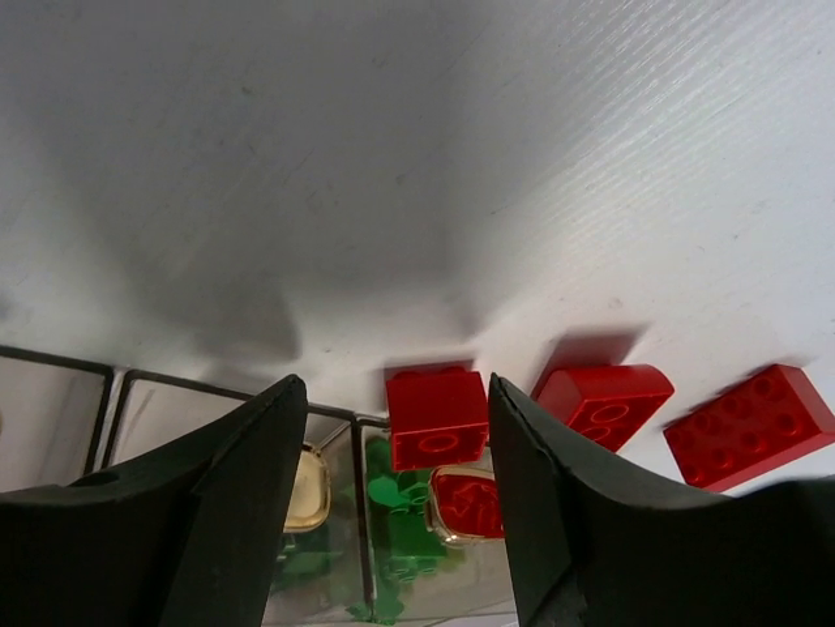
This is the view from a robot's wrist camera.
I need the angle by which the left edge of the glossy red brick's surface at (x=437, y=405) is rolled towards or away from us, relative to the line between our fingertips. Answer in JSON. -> {"direction": "towards", "degrees": 3}
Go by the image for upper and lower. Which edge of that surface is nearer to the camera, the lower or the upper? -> The lower edge
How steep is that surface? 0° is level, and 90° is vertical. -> 88°
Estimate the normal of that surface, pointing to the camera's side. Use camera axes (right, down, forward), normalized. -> x=0.06, y=-0.58, z=-0.81
